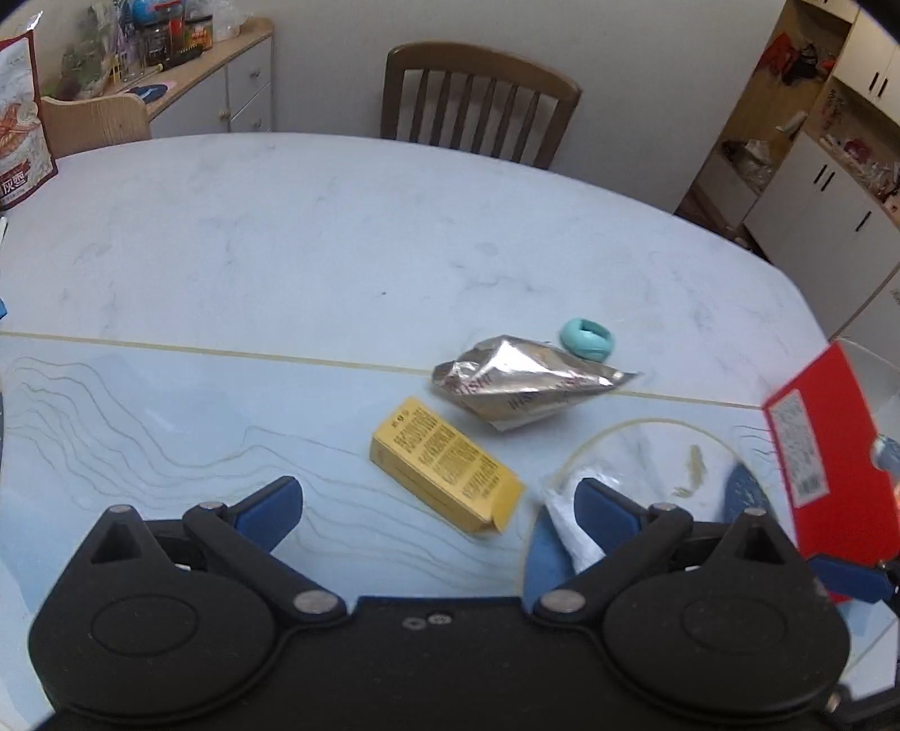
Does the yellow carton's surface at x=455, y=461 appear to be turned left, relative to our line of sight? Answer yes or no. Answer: No.
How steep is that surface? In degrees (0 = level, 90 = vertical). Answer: 1°.
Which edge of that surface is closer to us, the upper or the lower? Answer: The lower edge.
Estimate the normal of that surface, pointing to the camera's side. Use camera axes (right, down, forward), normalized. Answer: [0.21, -0.55, -0.81]
